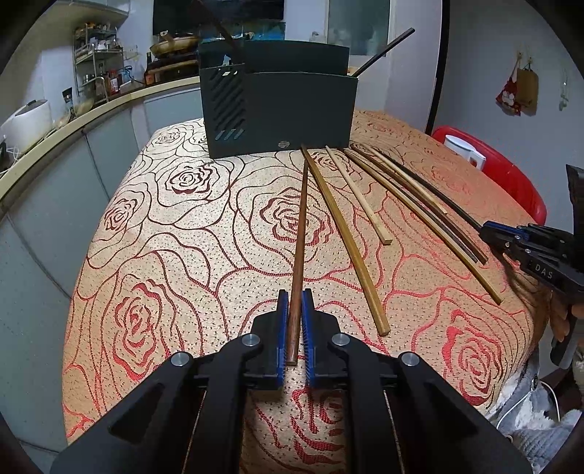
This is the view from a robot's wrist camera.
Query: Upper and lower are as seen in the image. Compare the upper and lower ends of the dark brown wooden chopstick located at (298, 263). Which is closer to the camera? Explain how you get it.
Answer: Ends: upper (306, 159); lower (290, 365)
Axis, lower to upper (right, down, forward): (0.08, -0.67, 0.74)
Result: The lower end
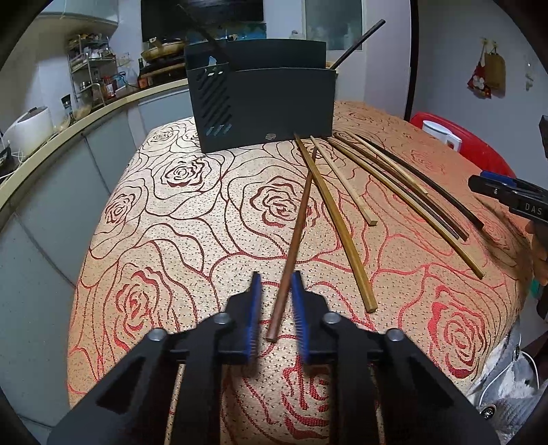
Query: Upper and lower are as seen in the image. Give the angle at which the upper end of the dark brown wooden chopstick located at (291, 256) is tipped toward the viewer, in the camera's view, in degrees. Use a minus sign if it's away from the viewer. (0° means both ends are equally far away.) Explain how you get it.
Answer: Ends: upper (310, 170); lower (270, 341)
Axis, lower to upper (right, down, forward): (0.24, -0.67, 0.71)
Result: -46
